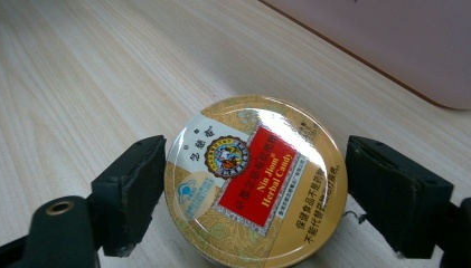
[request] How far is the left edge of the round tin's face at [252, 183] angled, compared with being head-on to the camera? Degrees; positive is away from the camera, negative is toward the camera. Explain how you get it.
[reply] Normal (right, down, forward): (-0.06, -0.45, -0.89)
Result: 0
